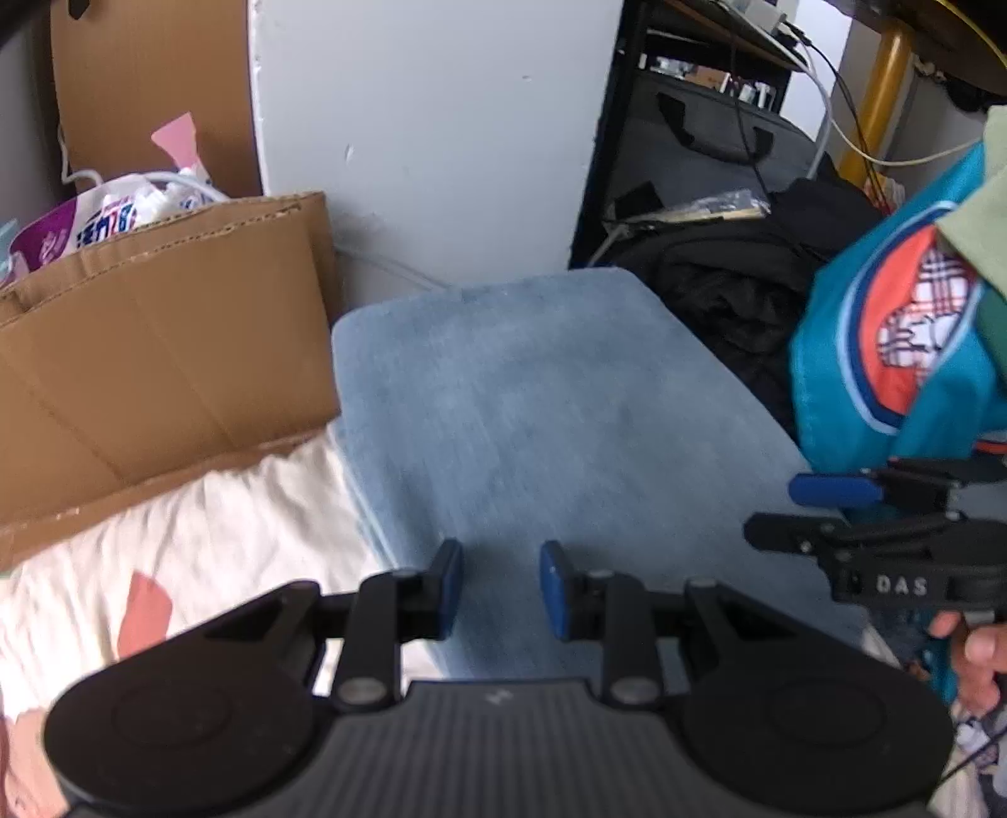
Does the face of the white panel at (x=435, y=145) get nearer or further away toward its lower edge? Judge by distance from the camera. Further away.
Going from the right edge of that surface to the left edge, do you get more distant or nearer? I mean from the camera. Nearer.
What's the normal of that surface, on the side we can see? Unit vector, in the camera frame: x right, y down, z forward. (0.40, 0.69, -0.61)
